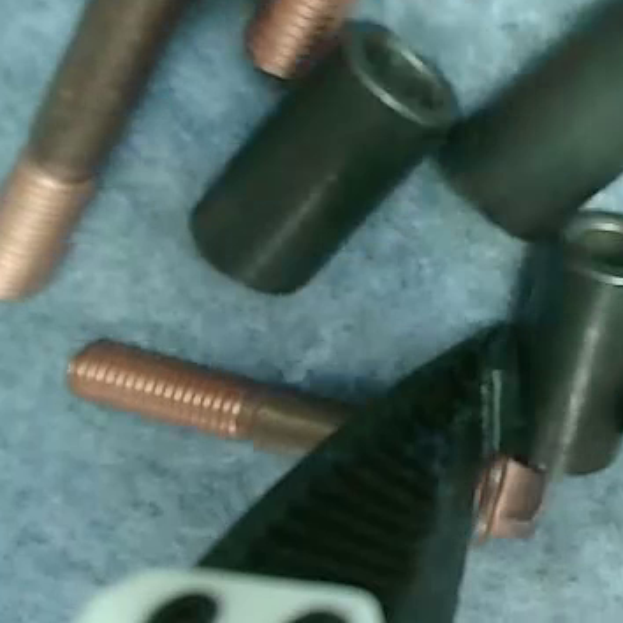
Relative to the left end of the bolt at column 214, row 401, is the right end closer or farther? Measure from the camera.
closer

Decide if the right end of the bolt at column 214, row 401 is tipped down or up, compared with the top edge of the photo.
down

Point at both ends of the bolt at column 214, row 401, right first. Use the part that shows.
column 346, row 435 and column 69, row 362

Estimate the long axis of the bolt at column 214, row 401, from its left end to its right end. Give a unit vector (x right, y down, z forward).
(0.92, 0.27, -0.28)

